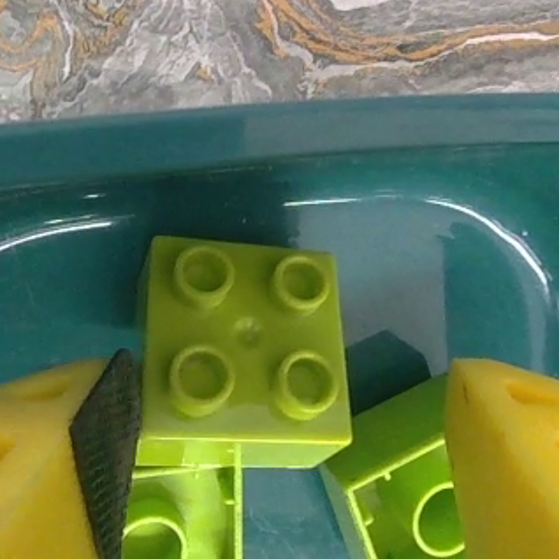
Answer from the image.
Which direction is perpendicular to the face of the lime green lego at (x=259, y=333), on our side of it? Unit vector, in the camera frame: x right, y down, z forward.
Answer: [0.24, -0.21, -0.95]
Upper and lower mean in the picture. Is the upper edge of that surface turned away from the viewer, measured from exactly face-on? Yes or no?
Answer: yes
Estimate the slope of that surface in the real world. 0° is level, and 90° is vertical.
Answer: 23°
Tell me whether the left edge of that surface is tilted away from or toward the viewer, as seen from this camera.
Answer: toward the viewer
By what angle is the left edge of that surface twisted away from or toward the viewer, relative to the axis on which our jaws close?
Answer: toward the viewer by 14°
